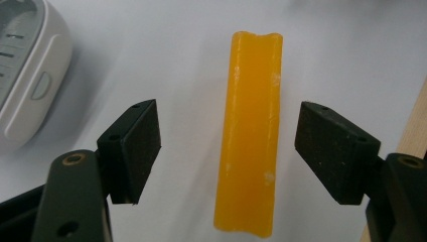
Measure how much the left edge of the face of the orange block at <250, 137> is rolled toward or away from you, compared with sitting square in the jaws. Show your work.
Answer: Normal (right, down, forward): (-0.10, -0.20, -0.97)
Line between the fingertips: (1.00, 0.00, 0.00)
Result: 6° away
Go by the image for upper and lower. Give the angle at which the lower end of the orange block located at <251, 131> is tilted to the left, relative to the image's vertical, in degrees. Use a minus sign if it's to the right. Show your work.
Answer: Ends: lower <241, 233>; upper <260, 32>
Result: 5
